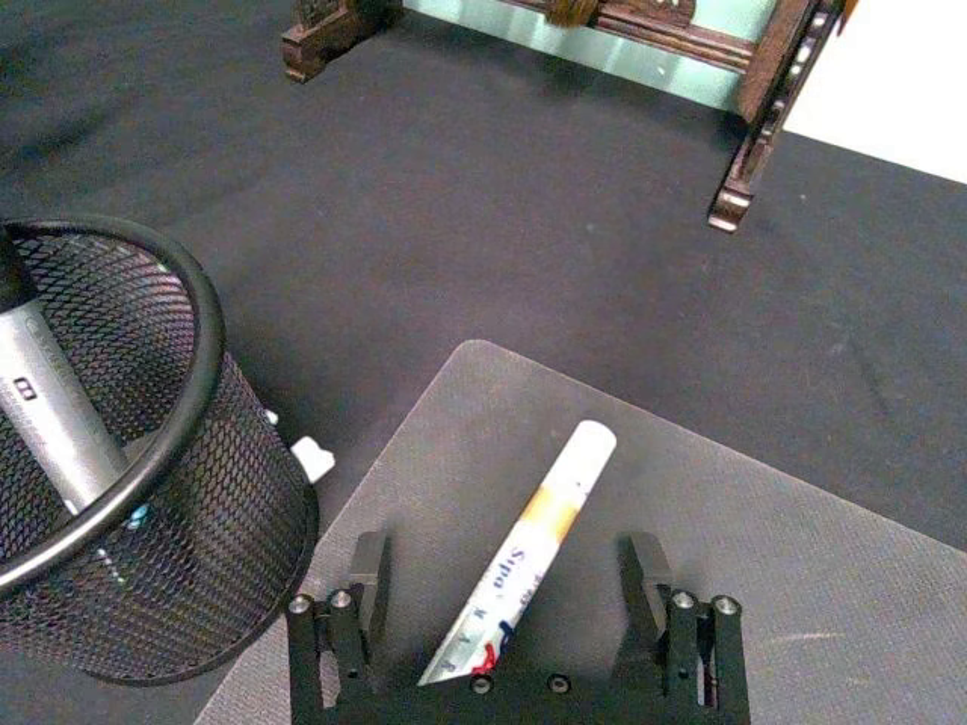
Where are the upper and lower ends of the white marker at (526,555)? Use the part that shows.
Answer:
(601,424) and (441,700)
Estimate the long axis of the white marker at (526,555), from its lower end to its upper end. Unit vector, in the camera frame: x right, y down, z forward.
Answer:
x=0.52, y=-0.66, z=0.54
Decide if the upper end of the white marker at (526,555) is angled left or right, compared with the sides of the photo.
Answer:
Right.
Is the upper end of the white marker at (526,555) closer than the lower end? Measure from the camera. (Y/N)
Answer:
N
